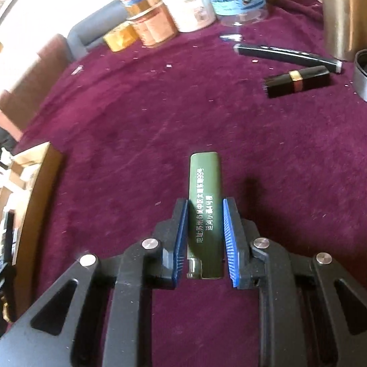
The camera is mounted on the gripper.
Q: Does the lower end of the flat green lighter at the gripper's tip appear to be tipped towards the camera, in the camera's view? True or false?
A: true
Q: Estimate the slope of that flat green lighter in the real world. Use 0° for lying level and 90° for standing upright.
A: 2°
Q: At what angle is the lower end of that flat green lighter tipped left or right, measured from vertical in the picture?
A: 2° right
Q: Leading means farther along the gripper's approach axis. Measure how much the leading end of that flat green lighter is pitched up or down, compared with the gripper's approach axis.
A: 42° up
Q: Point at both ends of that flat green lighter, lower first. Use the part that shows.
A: (207, 279) and (203, 151)
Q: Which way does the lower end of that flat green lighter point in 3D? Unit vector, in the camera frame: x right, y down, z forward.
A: (-0.02, 0.91, -0.41)
